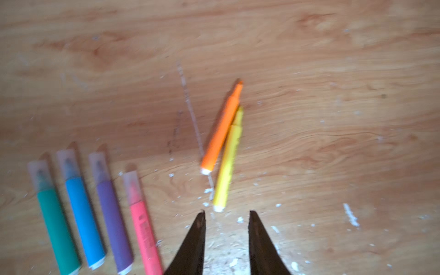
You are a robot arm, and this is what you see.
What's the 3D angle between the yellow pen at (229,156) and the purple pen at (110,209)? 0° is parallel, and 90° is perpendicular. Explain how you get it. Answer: Ends: upper (240,106); lower (216,211)
Axis, lower to upper (right, down, forward): (0.25, -0.96, 0.13)
Other ends: upper (95,152); lower (127,272)
Other axis, lower to upper: (-0.39, -0.91, 0.13)
Result: 38°.
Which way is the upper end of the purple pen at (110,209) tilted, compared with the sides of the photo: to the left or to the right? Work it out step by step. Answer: Ends: upper (95,152); lower (127,272)
Result: Left.
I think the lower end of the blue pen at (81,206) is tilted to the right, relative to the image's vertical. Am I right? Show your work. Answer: Ends: lower (98,267); upper (64,149)
Result: Yes.
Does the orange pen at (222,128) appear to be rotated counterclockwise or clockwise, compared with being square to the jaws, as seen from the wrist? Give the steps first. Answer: Ends: upper (241,81); lower (203,174)
Axis, lower to upper (right, down, forward): (0.39, -0.91, 0.12)
Fingers: (0.01, -0.48, 0.88)
Result: CW.
